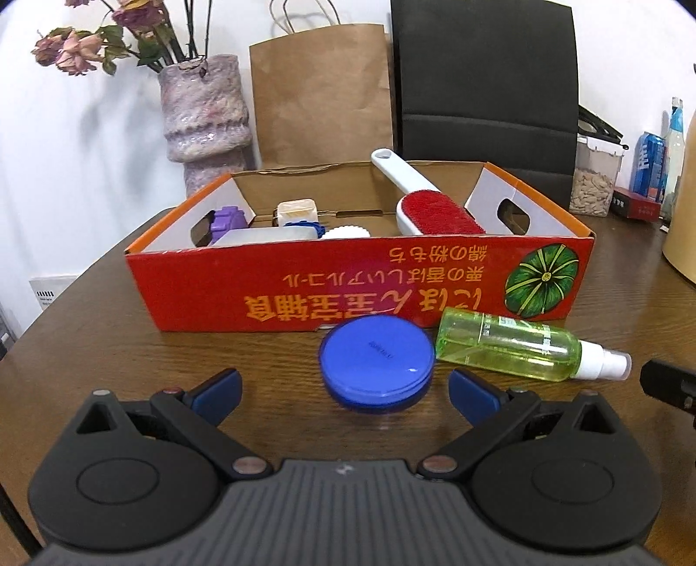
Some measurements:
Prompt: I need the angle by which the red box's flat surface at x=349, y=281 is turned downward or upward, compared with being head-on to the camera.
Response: Downward by 34 degrees.

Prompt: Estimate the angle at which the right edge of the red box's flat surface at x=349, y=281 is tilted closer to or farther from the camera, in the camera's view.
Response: Closer to the camera by 1 degree.

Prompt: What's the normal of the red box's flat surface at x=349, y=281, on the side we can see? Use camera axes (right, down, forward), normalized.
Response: (-0.02, 0.57, -0.82)

